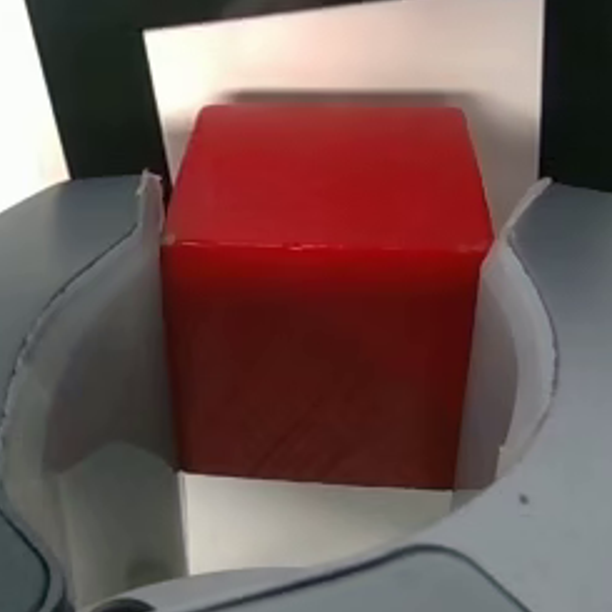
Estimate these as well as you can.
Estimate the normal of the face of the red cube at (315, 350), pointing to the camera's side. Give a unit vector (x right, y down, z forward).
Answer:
x=-0.04, y=0.48, z=-0.88
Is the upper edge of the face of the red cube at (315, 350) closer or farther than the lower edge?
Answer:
closer
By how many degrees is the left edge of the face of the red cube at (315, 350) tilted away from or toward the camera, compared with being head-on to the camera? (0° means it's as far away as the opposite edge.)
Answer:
2 degrees away
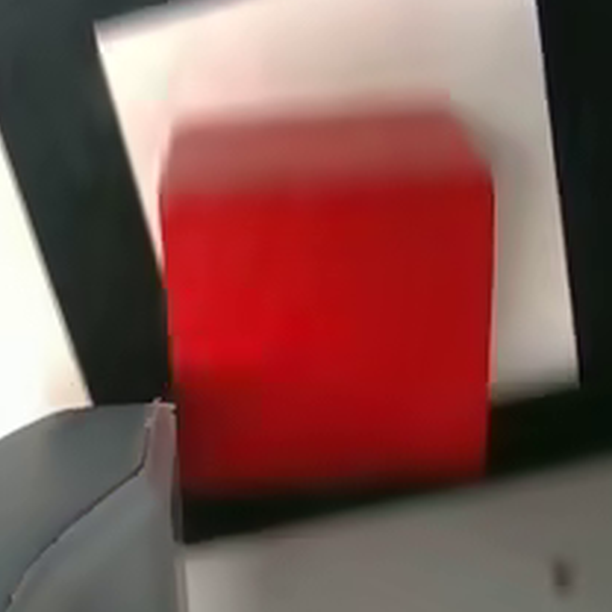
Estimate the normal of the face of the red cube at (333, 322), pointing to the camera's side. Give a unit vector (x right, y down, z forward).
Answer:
x=0.06, y=0.19, z=-0.98
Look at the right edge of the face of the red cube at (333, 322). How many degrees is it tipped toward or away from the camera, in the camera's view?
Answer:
5 degrees away
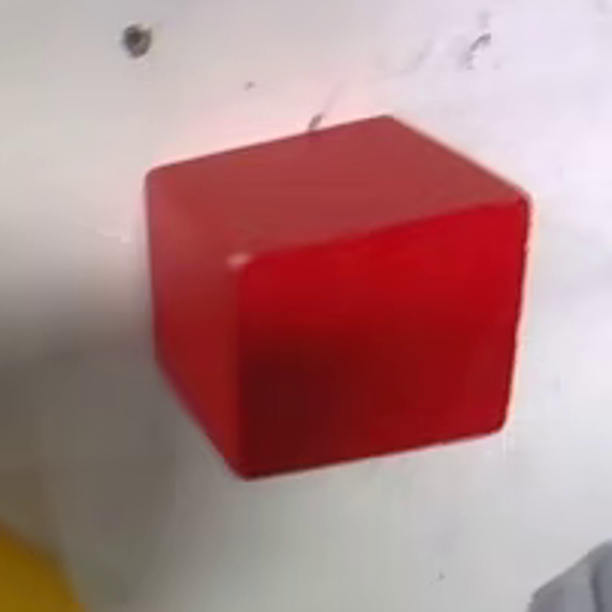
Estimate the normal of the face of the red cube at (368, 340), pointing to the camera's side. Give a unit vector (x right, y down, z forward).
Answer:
x=0.39, y=0.41, z=-0.82
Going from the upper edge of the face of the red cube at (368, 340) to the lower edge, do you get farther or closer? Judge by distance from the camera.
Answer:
farther
